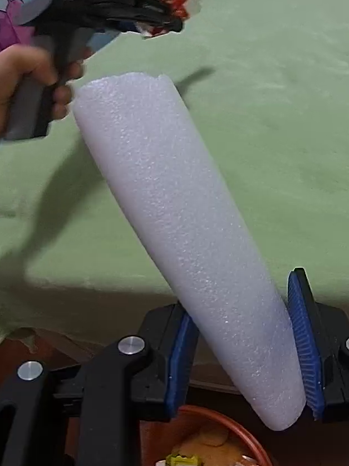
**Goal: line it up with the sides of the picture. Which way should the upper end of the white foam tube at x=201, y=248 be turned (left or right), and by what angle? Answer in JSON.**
{"turn": "right", "degrees": 28}

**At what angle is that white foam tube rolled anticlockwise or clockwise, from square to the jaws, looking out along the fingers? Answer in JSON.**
{"direction": "anticlockwise", "degrees": 25}

